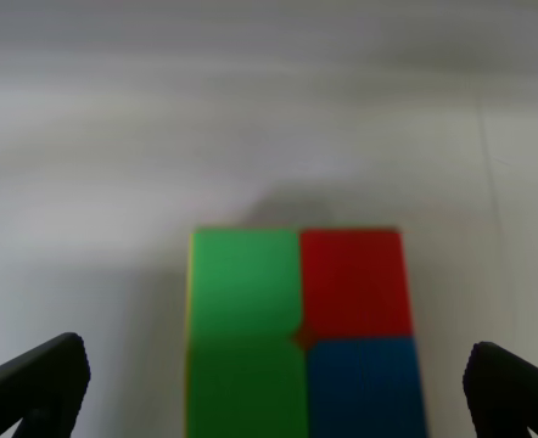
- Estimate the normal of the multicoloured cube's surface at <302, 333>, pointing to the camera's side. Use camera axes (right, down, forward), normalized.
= [0.08, -0.32, -0.94]
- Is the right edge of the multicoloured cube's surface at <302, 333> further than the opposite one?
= Yep.
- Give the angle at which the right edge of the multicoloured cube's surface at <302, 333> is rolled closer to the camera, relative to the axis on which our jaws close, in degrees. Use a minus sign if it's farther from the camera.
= -6
